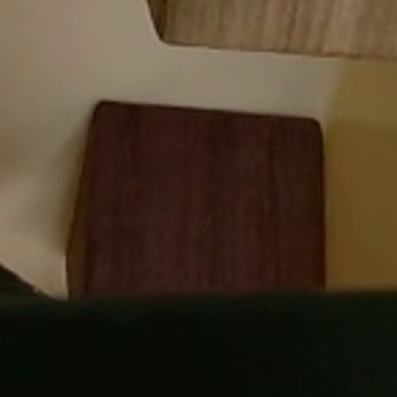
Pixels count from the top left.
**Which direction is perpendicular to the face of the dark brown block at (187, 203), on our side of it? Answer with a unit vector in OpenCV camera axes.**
(0.13, -0.41, -0.90)

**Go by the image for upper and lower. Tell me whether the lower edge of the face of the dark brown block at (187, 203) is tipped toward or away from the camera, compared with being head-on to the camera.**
Toward.

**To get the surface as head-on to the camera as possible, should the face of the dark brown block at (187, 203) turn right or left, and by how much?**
Turn it left by 8 deg.

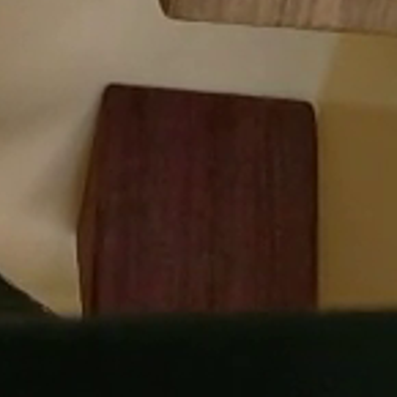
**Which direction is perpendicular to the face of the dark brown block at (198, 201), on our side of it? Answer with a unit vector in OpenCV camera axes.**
(-0.02, -0.37, -0.93)

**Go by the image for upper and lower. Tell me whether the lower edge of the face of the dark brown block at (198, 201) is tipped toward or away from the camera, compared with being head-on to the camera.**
Toward.

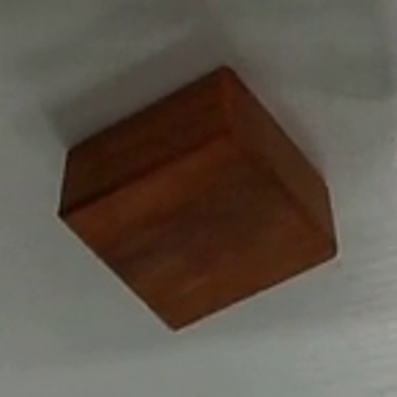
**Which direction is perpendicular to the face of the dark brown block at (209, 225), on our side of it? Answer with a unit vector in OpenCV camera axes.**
(0.03, 0.67, -0.74)

